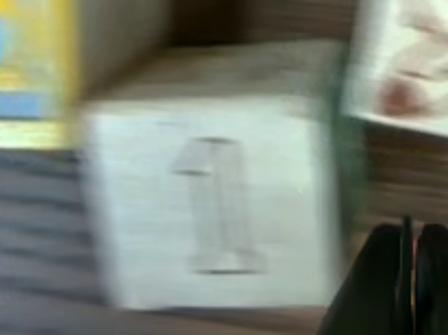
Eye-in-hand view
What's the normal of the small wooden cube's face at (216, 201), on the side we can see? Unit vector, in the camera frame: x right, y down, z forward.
x=-0.27, y=0.42, z=-0.86
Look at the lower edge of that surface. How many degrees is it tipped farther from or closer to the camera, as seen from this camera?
farther by 29 degrees
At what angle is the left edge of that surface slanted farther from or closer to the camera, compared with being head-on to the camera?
farther by 18 degrees
